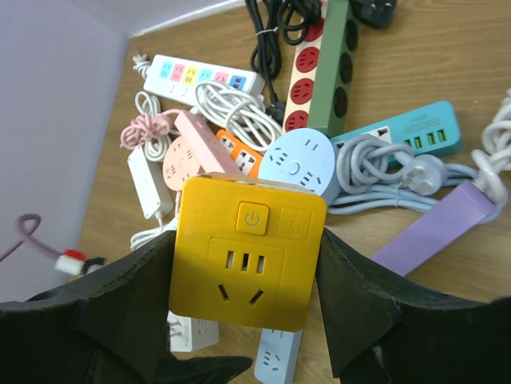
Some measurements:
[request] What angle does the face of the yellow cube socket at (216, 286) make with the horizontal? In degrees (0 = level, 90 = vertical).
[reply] 39°
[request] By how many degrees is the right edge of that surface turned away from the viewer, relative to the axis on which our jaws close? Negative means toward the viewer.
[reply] 0
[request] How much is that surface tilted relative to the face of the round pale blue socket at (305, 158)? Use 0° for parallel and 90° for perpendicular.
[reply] 42°
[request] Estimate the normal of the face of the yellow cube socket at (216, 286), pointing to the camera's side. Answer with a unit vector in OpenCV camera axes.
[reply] [-0.01, 0.03, -1.00]
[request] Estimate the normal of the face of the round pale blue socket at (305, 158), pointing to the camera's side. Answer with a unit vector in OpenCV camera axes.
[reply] [-0.61, -0.27, -0.74]
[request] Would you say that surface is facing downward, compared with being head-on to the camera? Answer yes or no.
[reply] no
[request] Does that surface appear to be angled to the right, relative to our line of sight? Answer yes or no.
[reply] no
